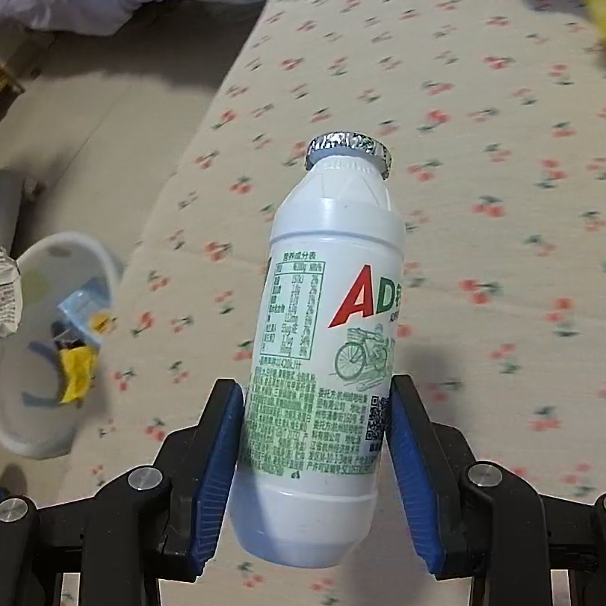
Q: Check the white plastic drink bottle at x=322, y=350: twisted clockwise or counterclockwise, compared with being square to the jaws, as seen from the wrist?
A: CW
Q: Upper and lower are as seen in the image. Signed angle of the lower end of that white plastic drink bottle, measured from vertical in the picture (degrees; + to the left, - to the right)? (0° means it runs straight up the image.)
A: 7
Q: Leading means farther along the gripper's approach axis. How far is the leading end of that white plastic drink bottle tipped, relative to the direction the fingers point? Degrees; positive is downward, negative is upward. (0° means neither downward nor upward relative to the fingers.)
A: -62
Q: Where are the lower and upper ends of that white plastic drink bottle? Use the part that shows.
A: x=293, y=567 and x=348, y=131
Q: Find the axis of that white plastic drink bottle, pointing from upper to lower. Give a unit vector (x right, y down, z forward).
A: [-0.13, 0.98, -0.15]
